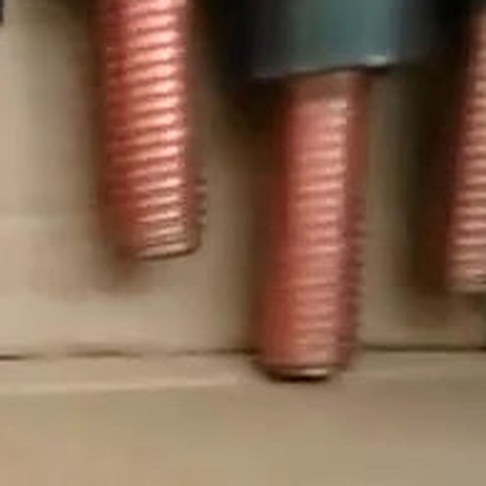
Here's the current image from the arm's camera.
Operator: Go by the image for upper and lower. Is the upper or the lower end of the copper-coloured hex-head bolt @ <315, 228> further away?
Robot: Lower
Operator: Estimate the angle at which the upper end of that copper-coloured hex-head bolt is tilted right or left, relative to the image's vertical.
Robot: Right by 5°
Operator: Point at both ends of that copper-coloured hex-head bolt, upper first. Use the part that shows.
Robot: <328, 72> and <302, 378>
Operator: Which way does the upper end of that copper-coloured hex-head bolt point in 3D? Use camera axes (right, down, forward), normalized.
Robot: [0.03, -0.99, -0.15]
